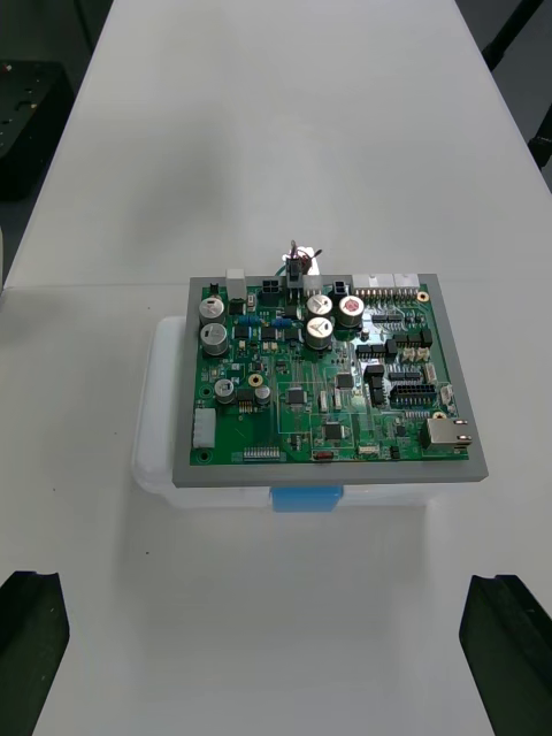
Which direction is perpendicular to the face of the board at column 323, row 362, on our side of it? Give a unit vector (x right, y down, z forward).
x=0.00, y=-0.48, z=-0.88
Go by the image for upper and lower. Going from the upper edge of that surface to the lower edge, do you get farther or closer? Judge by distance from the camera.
Closer.
